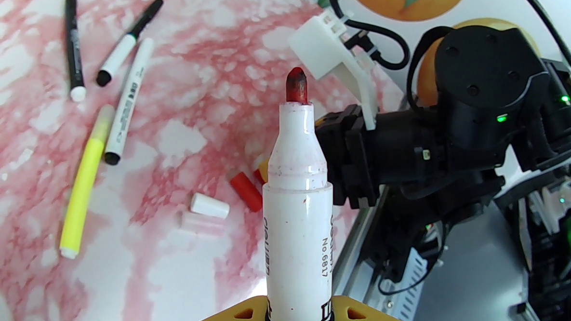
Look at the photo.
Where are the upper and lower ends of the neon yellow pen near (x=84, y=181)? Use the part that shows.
(x=110, y=105) and (x=68, y=258)
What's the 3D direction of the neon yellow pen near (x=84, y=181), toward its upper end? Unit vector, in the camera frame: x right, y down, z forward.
[0.00, -0.86, 0.51]
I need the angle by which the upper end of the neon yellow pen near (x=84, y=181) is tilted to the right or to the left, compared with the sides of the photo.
15 degrees to the right.
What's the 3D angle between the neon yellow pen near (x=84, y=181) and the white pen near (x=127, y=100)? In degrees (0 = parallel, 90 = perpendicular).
3 degrees.
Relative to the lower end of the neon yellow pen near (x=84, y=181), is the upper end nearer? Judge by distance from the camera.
No.
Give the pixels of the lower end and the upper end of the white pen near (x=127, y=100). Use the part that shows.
(x=110, y=164) and (x=150, y=38)
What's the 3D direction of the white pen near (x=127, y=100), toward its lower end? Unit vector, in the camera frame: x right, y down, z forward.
[0.04, 0.87, -0.49]
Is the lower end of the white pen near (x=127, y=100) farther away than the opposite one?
No.
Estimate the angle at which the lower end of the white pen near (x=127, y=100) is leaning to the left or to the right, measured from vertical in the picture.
17 degrees to the left.
